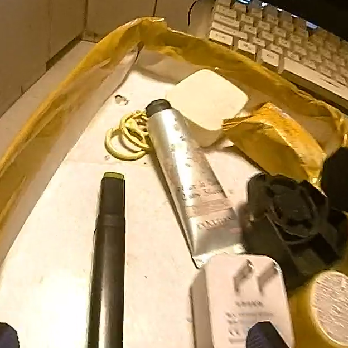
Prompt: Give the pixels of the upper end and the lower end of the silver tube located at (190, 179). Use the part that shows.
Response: (153, 101) and (225, 258)

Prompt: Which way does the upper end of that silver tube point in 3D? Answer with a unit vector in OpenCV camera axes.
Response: [-0.37, -0.85, 0.39]

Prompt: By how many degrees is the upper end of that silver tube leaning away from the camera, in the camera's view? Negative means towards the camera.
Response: 22

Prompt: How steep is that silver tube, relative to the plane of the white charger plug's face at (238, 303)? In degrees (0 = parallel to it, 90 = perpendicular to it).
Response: 11 degrees

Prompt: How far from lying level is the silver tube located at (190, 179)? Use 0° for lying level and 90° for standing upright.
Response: 11 degrees

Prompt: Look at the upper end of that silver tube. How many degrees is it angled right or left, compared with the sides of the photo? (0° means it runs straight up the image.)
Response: 24 degrees left

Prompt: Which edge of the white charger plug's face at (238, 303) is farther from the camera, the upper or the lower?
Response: the upper edge

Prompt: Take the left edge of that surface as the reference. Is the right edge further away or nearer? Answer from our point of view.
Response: further away

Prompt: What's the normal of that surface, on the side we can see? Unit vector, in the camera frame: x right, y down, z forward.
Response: [0.23, -0.66, -0.72]

